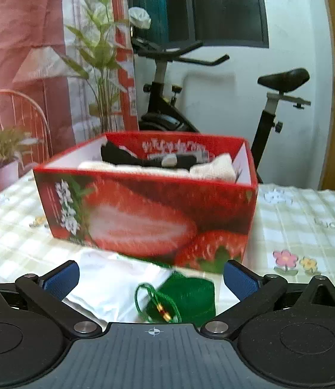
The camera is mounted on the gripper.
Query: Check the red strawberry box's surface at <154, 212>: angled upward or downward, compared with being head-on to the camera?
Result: downward
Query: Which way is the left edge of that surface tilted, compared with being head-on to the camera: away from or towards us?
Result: away from us
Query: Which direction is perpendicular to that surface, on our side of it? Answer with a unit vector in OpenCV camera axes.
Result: (-0.29, 0.44, -0.85)
